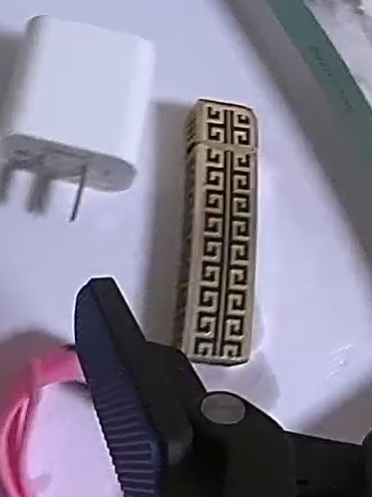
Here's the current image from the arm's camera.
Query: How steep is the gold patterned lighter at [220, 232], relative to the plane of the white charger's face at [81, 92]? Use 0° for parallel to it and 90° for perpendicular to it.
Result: 0°.
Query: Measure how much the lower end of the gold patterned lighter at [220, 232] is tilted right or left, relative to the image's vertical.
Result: 4° left.
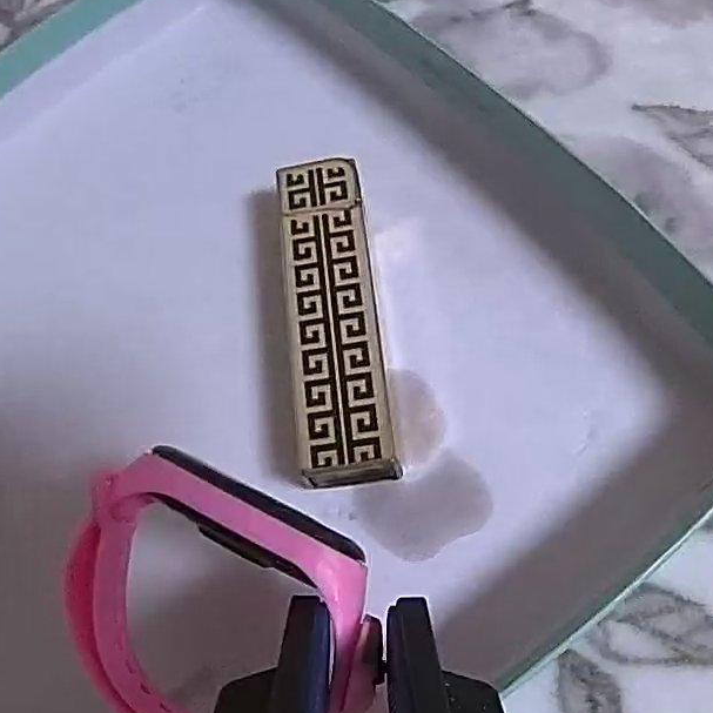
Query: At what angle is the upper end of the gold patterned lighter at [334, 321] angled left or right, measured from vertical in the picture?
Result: 5° left.
